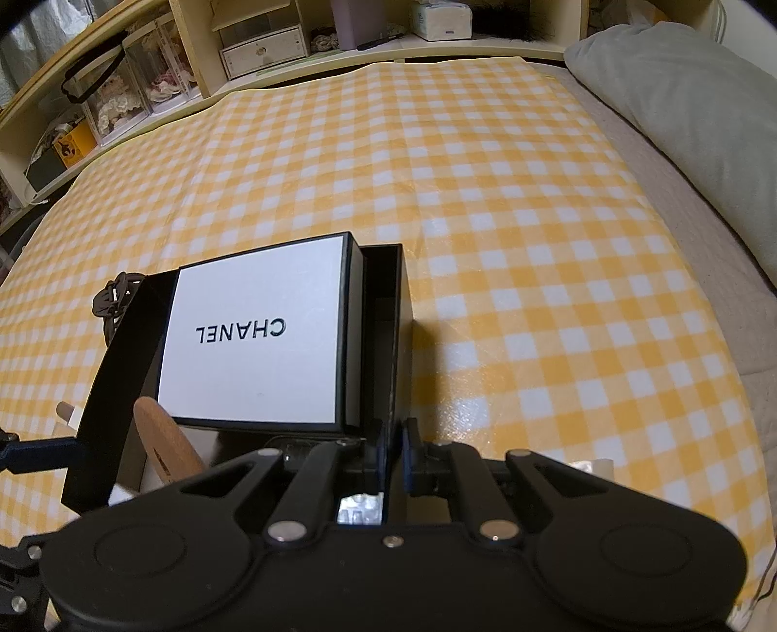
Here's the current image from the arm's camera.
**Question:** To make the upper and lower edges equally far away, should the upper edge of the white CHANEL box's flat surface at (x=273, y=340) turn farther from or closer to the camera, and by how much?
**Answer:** turn it 20 degrees closer to the camera

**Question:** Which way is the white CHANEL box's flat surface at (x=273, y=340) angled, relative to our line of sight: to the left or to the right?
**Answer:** left

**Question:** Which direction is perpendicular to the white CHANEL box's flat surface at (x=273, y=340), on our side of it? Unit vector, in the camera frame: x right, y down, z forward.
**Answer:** x=-0.22, y=-0.36, z=-0.91

